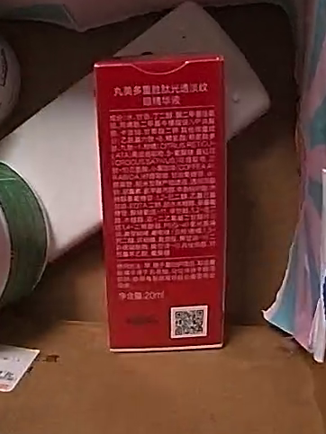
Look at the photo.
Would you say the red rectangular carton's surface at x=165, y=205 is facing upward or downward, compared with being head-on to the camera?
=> down
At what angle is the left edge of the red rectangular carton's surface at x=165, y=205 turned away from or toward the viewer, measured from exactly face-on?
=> toward by 2 degrees
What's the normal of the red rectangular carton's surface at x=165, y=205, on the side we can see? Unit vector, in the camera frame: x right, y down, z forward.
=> x=0.03, y=0.32, z=-0.95
